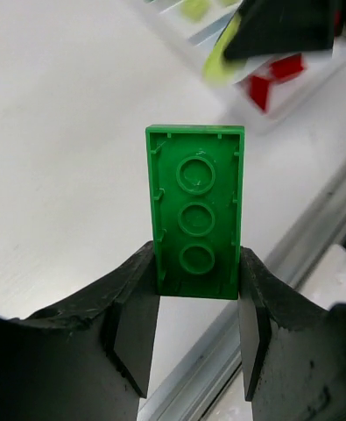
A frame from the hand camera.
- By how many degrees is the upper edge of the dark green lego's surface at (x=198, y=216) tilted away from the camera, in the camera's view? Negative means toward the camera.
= -23
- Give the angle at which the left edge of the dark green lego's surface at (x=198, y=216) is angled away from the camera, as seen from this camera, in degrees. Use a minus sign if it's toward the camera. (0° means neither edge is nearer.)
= 6
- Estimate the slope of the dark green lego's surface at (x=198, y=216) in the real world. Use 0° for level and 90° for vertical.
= 43°.
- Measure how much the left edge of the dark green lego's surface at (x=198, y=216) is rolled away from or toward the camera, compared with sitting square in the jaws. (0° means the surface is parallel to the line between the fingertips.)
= Away by 3°.
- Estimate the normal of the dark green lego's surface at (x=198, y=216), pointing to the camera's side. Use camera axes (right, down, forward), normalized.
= [-0.17, 0.37, -0.91]
